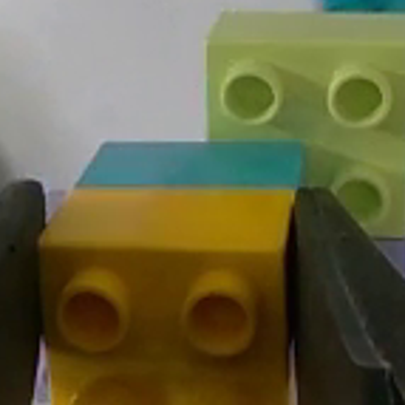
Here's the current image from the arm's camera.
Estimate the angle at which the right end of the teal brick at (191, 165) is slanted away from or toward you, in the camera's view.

7 degrees toward

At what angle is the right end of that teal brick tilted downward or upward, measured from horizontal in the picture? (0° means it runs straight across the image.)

0 degrees

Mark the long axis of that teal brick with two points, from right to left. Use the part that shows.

(304, 165) and (78, 164)

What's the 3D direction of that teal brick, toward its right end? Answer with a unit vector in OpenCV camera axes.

x=0.99, y=0.01, z=-0.11

